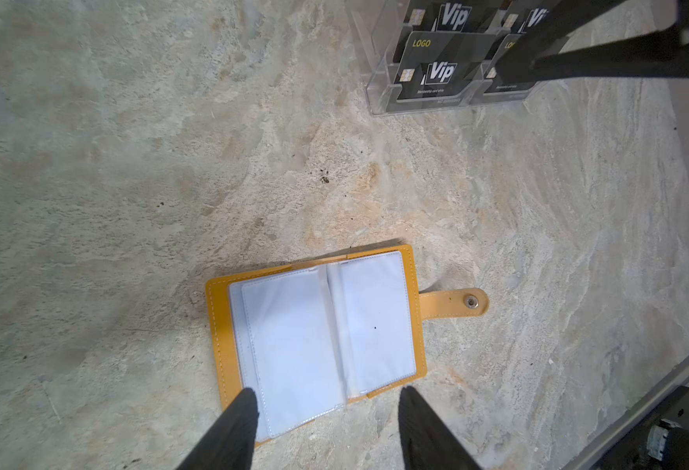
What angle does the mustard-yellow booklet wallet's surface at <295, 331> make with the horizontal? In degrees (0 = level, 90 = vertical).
2 degrees.

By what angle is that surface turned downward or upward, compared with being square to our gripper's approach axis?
29 degrees upward.

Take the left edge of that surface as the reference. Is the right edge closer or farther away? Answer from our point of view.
Farther away.

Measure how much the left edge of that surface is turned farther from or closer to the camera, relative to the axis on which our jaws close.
21 degrees closer to the camera.

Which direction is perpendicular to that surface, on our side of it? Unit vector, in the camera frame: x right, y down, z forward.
x=0.40, y=-0.07, z=-0.91

